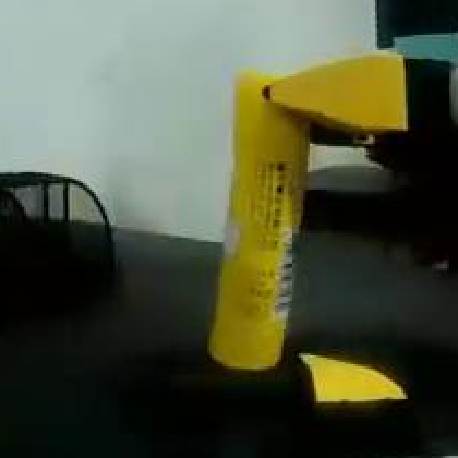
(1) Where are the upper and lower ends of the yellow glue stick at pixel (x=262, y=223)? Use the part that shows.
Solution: (x=268, y=75) and (x=244, y=370)
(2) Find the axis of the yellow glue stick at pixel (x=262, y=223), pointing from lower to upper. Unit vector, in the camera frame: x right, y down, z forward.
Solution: (0.06, -0.98, -0.18)
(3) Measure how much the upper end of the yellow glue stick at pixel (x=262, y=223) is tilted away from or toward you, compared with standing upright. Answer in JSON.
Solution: {"direction": "away", "degrees": 1}
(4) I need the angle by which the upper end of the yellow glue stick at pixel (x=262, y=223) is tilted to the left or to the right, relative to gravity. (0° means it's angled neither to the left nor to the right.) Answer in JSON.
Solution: {"direction": "right", "degrees": 1}
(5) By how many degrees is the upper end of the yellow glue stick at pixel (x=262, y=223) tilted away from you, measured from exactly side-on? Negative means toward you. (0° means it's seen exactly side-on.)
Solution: -11
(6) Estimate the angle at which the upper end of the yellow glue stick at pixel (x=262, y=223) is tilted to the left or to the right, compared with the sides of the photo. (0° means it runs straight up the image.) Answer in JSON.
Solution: {"direction": "right", "degrees": 5}
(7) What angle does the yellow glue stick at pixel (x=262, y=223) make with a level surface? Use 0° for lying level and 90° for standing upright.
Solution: 88°
